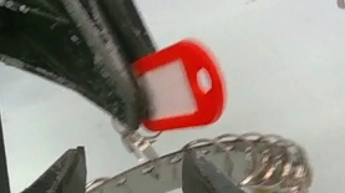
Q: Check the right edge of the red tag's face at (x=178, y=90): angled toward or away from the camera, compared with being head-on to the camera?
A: Toward
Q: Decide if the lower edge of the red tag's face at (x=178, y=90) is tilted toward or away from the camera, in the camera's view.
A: Away
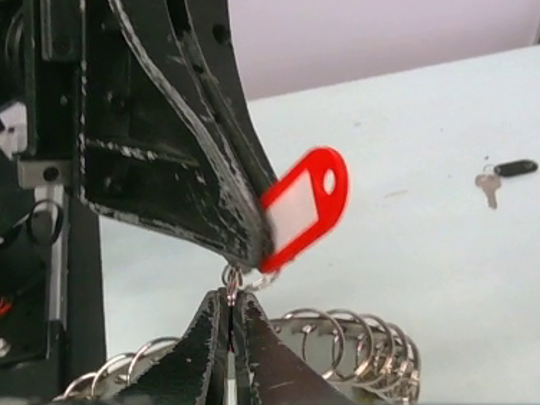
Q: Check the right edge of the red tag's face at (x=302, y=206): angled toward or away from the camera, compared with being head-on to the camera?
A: Toward
